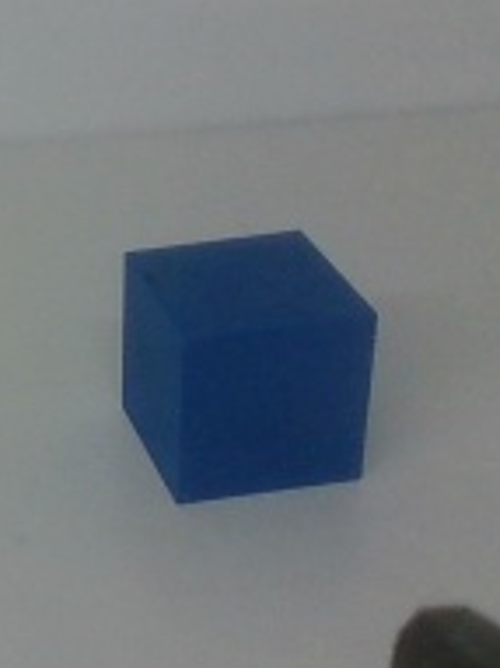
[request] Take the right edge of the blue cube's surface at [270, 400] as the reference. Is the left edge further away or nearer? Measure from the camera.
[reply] Nearer.
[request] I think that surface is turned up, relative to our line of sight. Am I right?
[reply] No.
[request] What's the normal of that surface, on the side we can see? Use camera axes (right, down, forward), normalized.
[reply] (0.32, 0.52, -0.79)
